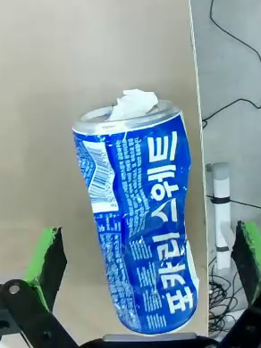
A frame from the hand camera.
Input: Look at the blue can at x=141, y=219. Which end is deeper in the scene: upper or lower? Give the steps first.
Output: Ends: upper x=126, y=105; lower x=157, y=333
Axis, lower to upper (right, down, forward): [-0.13, -0.91, -0.39]
Result: lower
